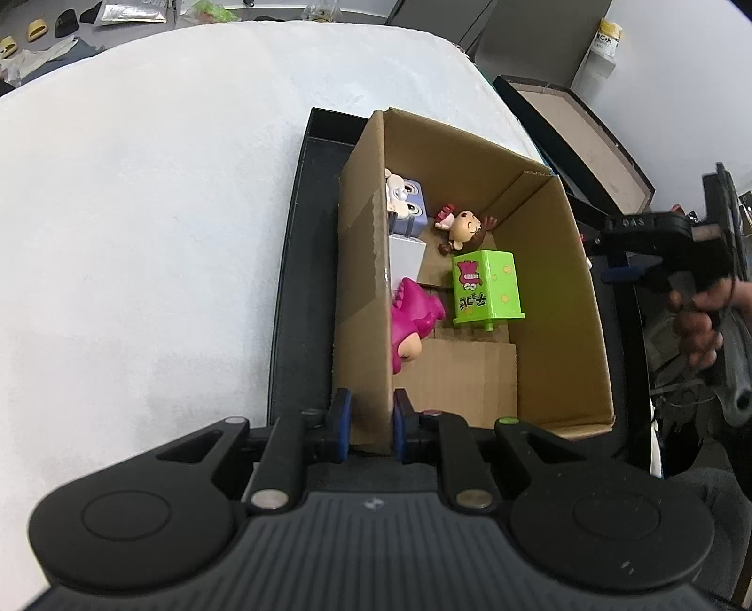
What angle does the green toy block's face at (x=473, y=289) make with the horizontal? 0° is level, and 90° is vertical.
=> 68 degrees
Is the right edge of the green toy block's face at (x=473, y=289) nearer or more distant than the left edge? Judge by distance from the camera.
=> nearer
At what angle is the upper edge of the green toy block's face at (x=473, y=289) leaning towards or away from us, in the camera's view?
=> 9 degrees away from us
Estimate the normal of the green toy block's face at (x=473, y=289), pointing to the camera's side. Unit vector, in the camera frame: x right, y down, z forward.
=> x=-0.72, y=-0.10, z=-0.68
